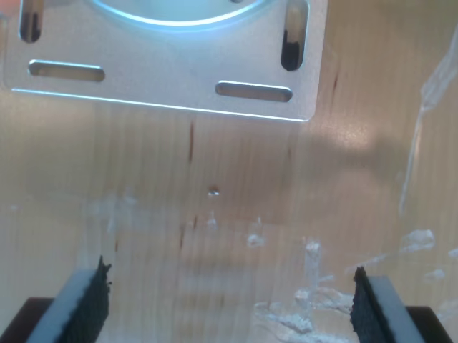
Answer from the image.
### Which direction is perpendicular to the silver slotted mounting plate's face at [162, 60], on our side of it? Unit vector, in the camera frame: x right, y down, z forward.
[-0.05, 0.09, -0.99]

